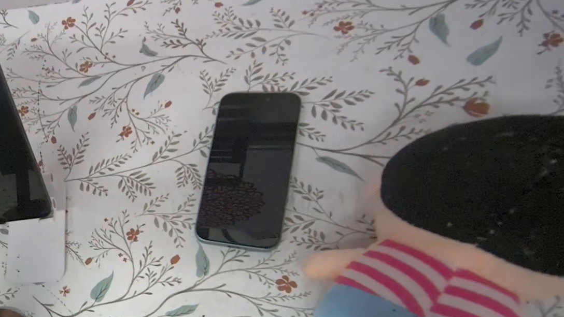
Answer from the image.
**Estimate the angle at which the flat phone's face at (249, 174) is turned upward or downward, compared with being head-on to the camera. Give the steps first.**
Normal (right, down, forward): [0.17, -0.50, -0.85]
Result: upward by 29°

